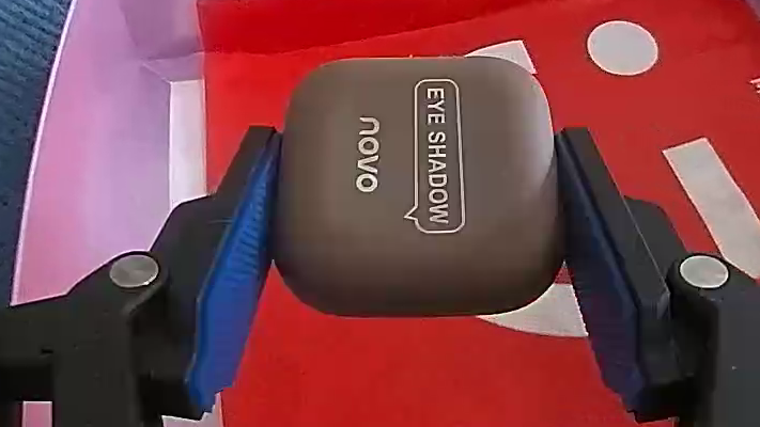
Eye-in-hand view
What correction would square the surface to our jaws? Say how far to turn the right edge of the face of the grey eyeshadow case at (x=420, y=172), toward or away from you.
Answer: 0 deg
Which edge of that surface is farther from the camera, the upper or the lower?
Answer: upper
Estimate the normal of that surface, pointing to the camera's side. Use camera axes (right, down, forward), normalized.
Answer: [-0.03, -0.39, -0.92]
